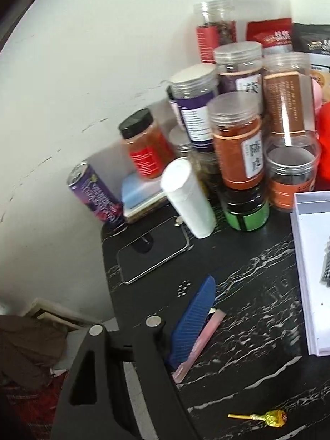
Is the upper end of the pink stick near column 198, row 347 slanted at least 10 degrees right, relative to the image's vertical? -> yes
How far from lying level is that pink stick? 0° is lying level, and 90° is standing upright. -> 1 degree
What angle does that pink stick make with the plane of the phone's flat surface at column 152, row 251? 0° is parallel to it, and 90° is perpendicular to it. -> 2 degrees
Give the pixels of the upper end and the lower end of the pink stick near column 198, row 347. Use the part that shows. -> column 221, row 310 and column 176, row 383
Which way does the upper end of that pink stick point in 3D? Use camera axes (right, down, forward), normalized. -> (0.63, -0.77, 0.11)
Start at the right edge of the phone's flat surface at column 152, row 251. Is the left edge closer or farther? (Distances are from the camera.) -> farther
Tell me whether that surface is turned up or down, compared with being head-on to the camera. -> up
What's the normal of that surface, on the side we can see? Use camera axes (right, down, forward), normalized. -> (-0.45, -0.51, -0.73)
